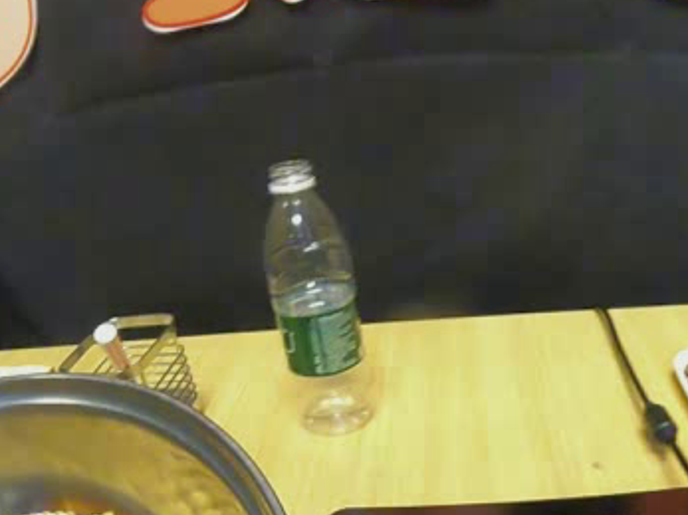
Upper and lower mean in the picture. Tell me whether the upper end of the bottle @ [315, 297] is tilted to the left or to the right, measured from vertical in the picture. left
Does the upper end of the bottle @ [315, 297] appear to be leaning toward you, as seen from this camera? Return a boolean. true
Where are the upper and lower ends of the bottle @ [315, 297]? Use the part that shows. [288, 161] and [343, 432]
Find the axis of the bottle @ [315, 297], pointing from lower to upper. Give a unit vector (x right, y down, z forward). (-0.16, -0.97, -0.16)
